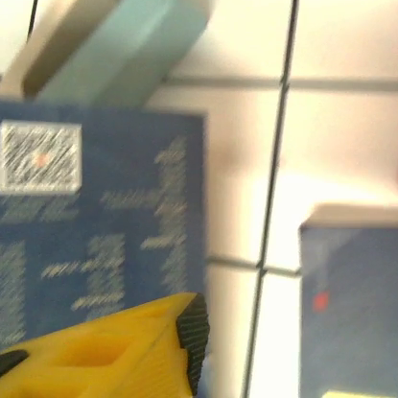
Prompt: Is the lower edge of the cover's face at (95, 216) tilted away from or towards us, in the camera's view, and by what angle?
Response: Away by 6°.

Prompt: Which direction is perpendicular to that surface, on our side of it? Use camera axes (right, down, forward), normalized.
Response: [0.30, 0.06, -0.95]

